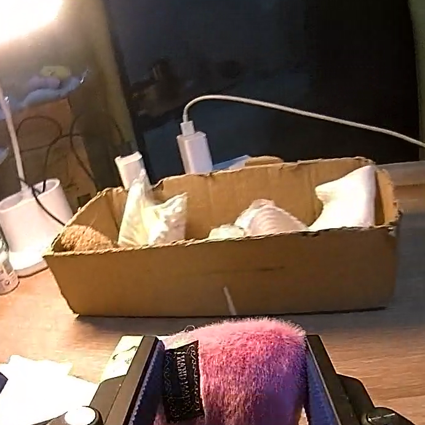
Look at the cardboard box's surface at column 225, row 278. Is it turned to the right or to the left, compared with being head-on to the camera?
to the left

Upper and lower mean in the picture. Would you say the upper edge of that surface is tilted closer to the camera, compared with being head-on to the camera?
yes

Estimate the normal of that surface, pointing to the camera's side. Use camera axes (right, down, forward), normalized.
x=-0.19, y=0.58, z=-0.79

